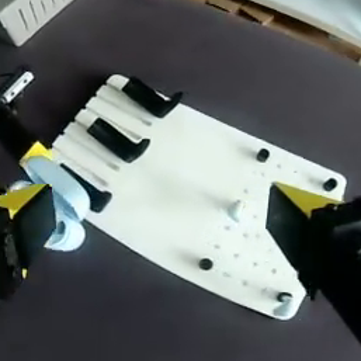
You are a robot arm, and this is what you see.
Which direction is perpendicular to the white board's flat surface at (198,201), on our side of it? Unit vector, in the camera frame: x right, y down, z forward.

x=0.00, y=-0.32, z=-0.95

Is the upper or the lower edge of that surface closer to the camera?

Lower

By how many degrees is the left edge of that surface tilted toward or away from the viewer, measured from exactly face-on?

Toward by 4 degrees

